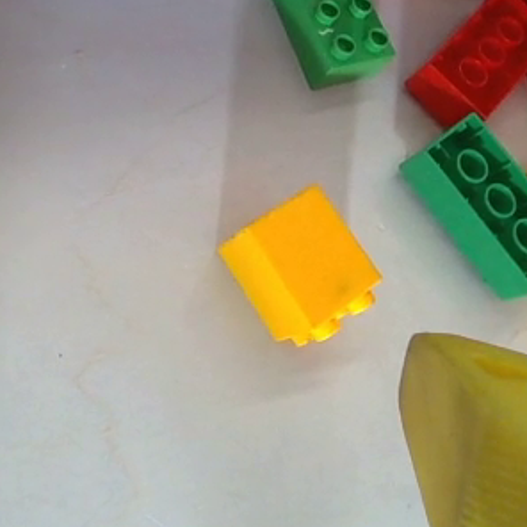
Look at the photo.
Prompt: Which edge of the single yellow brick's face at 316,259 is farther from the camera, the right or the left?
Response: the right edge

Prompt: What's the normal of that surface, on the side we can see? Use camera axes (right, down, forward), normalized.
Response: x=0.34, y=-0.20, z=-0.92

